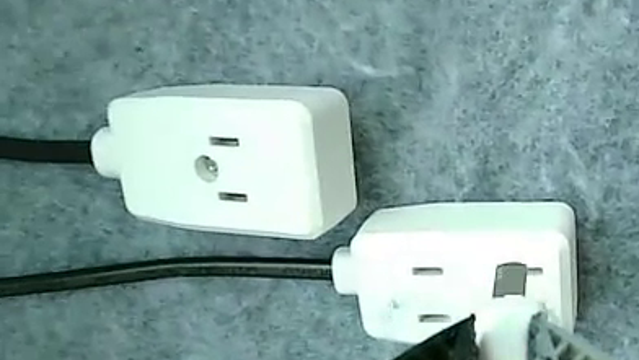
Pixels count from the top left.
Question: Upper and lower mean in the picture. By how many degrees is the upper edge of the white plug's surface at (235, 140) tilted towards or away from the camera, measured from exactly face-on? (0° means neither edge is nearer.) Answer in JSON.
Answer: {"direction": "towards", "degrees": 18}

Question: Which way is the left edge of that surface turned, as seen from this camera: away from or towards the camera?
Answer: away

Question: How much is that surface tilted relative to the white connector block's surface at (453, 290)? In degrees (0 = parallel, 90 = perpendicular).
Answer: 5°

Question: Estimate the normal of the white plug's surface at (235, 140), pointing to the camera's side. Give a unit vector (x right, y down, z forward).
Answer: (-0.45, 0.30, -0.84)

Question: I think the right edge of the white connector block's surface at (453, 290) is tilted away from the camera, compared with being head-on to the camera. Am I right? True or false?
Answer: false

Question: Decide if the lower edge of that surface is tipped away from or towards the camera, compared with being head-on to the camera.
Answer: away

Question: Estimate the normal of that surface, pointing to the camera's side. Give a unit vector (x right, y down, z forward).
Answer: (-0.37, 0.29, -0.88)

